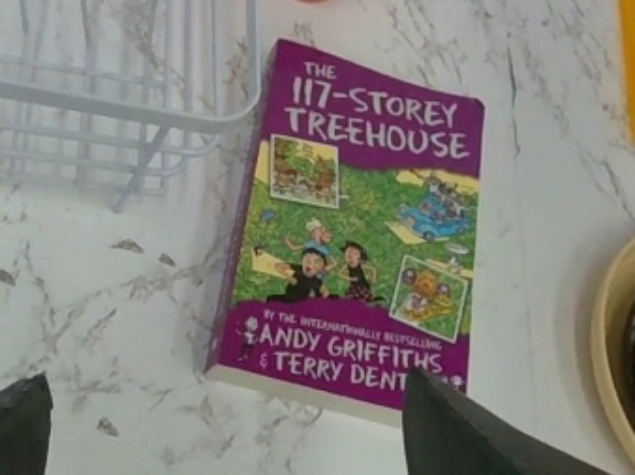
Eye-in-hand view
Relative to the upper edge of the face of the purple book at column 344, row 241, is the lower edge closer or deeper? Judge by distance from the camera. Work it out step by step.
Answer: Normal (right, down, forward): (0.37, -0.40, -0.83)
Result: closer
